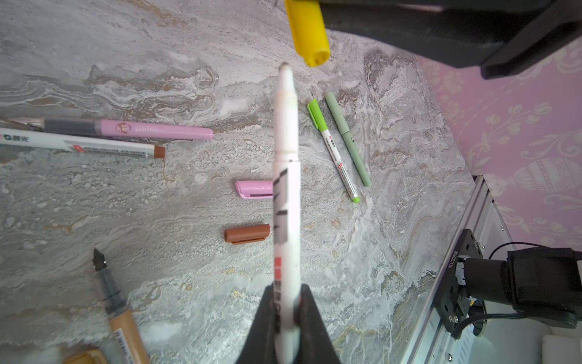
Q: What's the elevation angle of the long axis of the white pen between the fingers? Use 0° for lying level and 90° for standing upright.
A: 12°.
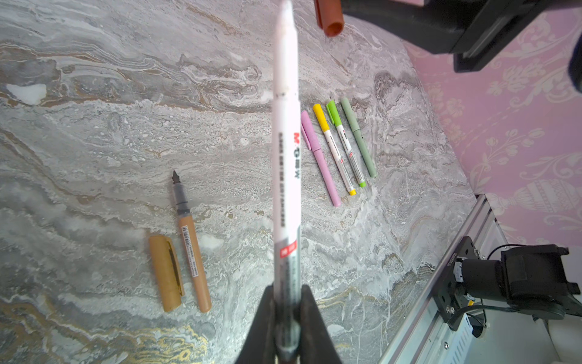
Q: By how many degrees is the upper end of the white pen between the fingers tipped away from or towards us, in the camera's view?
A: Towards us by 11°.
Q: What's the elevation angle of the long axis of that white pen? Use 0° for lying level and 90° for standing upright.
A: 21°.
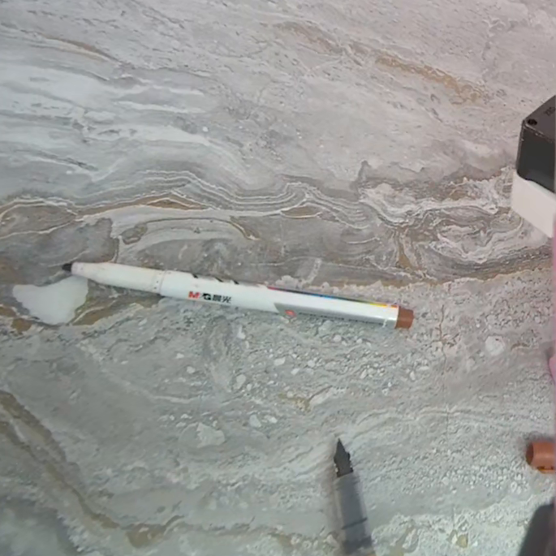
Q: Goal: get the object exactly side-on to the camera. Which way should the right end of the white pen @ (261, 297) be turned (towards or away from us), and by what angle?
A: Turn it away from us by 5°.
